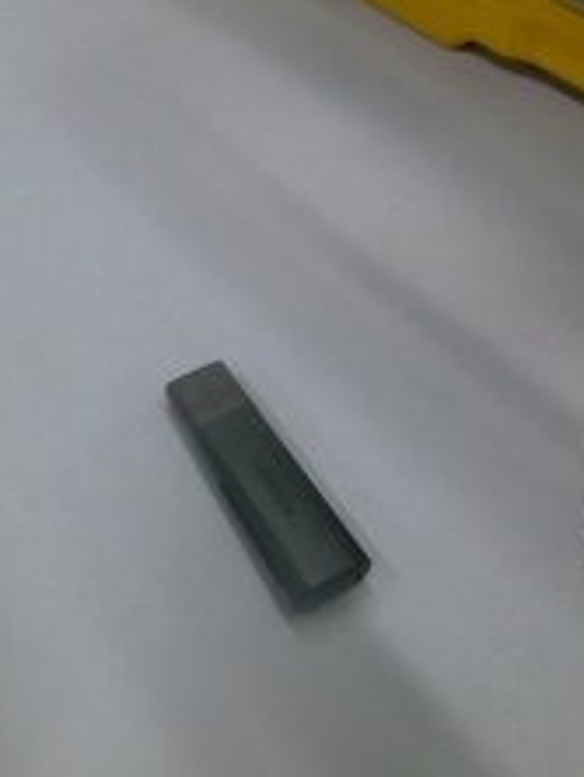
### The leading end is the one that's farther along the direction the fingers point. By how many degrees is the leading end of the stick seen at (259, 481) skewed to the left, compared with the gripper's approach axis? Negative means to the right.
29

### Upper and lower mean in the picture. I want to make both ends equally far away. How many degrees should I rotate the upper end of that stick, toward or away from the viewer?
turn it 28 degrees toward the viewer

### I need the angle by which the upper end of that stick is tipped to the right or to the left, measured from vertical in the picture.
34 degrees to the left

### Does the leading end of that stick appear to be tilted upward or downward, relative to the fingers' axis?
upward

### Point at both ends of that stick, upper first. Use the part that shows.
(185, 372) and (337, 597)

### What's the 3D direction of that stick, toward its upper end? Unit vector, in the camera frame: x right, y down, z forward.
x=-0.53, y=-0.68, z=0.51

